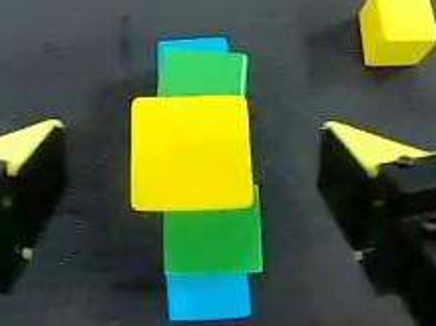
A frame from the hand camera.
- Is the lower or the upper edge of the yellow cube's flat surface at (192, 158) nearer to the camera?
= The lower edge.
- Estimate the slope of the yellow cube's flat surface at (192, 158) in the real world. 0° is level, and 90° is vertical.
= 0 deg.
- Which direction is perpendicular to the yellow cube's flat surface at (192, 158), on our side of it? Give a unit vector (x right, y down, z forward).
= x=0.02, y=-0.14, z=-0.99
